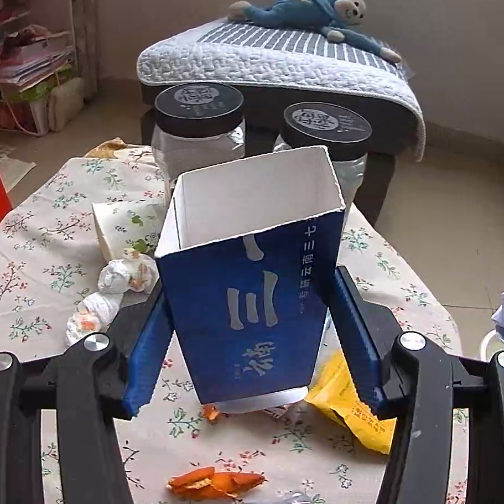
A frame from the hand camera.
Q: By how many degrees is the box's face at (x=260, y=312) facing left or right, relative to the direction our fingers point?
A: 11° right
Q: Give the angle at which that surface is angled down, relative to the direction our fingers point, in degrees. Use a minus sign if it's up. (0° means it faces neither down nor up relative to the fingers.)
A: 11
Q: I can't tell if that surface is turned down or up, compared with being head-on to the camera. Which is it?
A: down
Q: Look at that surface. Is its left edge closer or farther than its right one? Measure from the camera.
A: closer
